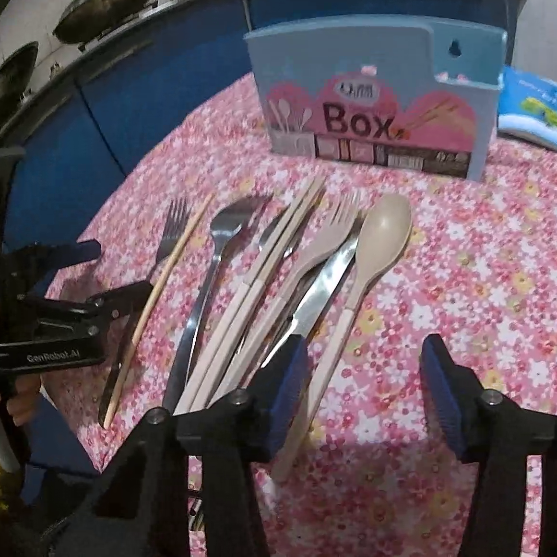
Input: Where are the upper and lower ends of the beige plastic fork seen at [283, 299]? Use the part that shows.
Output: [357, 195] and [214, 405]
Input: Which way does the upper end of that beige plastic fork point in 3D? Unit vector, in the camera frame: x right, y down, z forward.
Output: (0.56, -0.77, 0.31)
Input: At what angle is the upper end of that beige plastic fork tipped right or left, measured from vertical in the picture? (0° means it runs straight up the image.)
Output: 34 deg right
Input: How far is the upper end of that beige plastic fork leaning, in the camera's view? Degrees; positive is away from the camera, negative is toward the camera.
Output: 19
